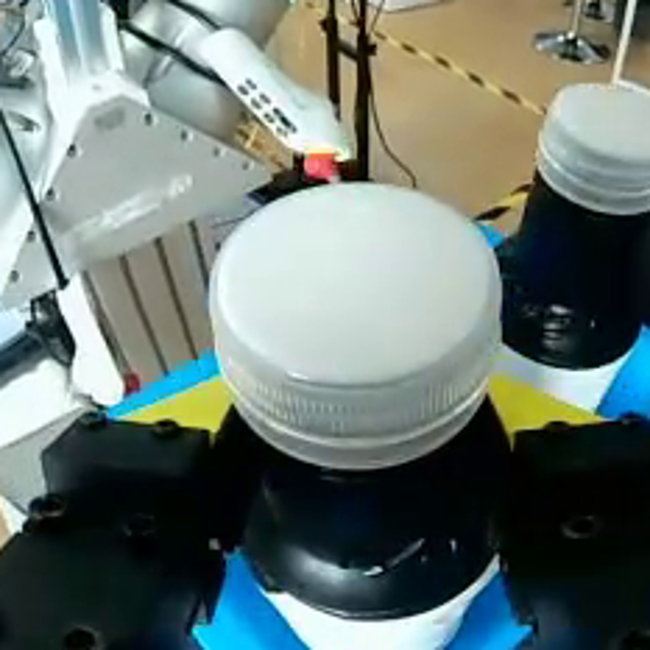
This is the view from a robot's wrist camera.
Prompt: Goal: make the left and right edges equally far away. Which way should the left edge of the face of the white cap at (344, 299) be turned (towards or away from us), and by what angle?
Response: Turn it towards us by 4°.

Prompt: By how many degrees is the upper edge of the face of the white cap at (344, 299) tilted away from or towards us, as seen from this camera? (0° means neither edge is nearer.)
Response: Away by 35°.

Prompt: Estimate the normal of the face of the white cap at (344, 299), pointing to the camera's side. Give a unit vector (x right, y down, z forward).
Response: [-0.09, -0.53, -0.84]

